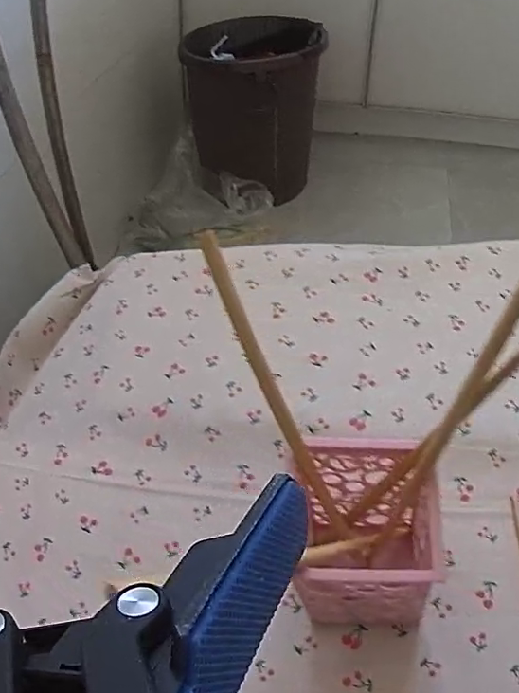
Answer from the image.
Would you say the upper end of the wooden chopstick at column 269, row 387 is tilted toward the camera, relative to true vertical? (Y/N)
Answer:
N
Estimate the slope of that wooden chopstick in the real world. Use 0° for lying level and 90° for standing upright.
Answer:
53 deg
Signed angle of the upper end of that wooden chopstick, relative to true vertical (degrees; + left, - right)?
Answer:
18
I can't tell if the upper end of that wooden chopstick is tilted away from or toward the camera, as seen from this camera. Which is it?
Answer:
Toward
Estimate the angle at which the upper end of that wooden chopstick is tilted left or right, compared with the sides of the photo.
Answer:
25 deg left
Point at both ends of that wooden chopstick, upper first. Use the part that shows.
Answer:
column 204, row 231 and column 347, row 538
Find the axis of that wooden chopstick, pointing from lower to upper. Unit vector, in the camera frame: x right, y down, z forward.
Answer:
(-0.40, -0.89, -0.22)
